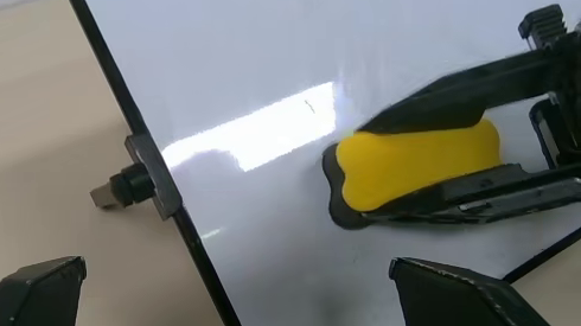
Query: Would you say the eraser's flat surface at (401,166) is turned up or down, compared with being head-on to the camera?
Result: Up.
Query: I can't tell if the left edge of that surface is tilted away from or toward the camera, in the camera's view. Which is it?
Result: Toward the camera.
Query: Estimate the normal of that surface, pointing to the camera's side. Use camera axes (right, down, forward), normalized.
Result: [0.26, -0.36, -0.89]
